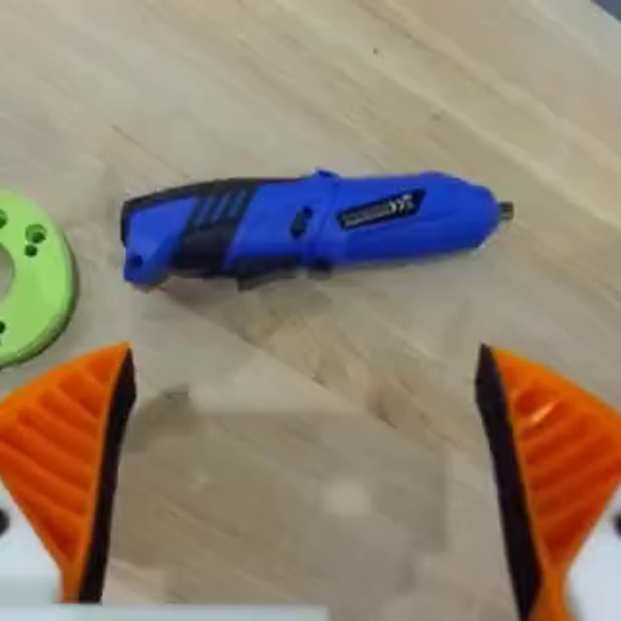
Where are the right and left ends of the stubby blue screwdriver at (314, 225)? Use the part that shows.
(511, 207) and (120, 242)
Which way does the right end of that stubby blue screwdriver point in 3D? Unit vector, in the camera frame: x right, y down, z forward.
[0.97, -0.11, 0.22]
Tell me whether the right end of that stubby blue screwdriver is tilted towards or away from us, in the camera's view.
Away
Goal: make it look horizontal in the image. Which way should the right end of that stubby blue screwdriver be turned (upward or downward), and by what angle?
Turn it down by 5 degrees
